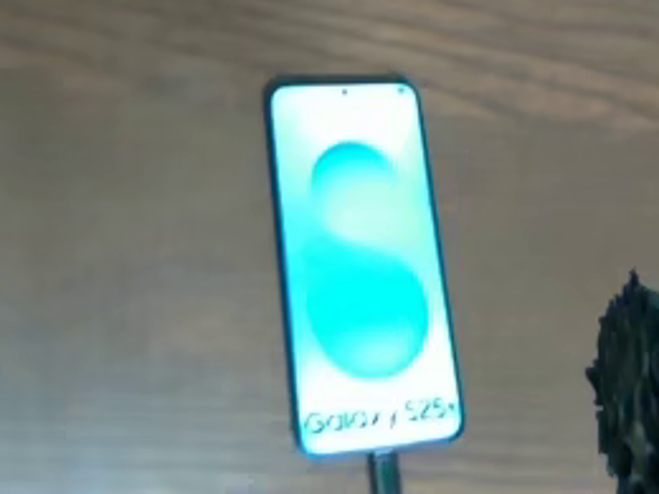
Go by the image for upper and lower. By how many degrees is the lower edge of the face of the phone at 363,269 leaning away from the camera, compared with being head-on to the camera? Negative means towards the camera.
-3
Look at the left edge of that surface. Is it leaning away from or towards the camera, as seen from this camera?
towards
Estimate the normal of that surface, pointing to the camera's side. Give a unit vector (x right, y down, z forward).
x=0.32, y=-0.07, z=-0.94
